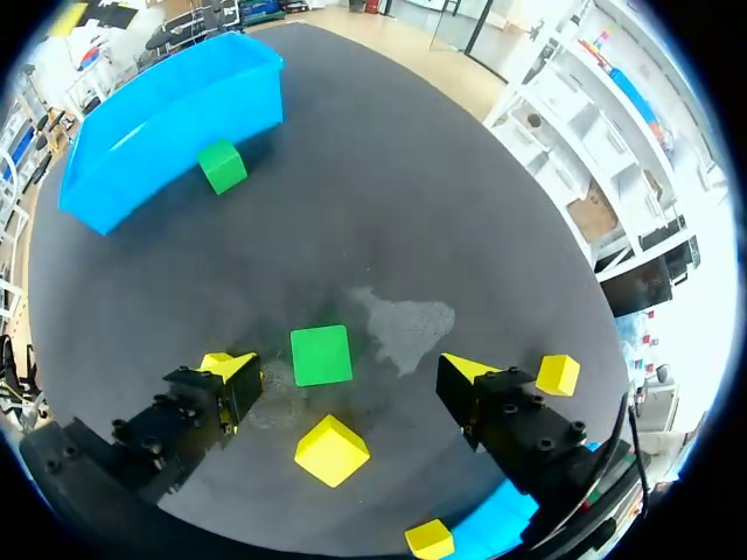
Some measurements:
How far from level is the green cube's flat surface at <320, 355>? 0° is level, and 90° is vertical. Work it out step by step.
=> Normal (right, down, forward): x=0.22, y=-0.24, z=-0.94
Up: x=0.18, y=-0.26, z=-0.95
Result: 3°
